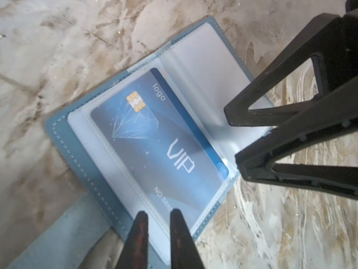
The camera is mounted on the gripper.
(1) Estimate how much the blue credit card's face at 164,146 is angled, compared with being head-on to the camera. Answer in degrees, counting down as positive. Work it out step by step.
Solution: Normal (right, down, forward): [0.48, -0.19, -0.86]
Result: -9
